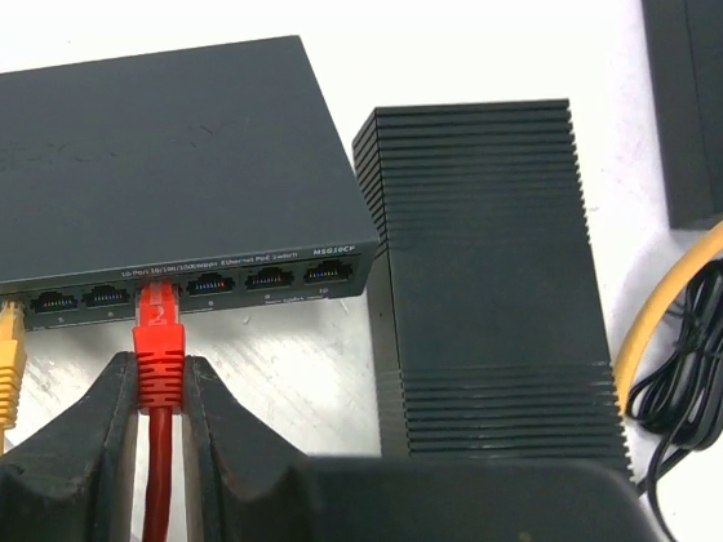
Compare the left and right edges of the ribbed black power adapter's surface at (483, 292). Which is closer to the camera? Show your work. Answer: Normal (right, down, forward): (0.25, -0.24, -0.94)
Result: left
